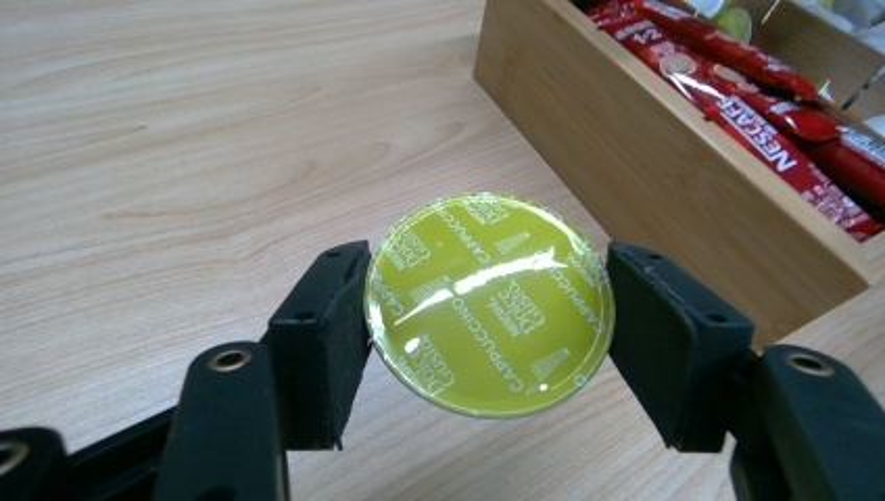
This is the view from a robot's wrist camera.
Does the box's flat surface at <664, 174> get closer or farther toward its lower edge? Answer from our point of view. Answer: Farther.
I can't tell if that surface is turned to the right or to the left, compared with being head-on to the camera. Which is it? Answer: To the left.
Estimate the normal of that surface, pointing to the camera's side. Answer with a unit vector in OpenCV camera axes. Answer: x=-0.88, y=0.32, z=-0.35
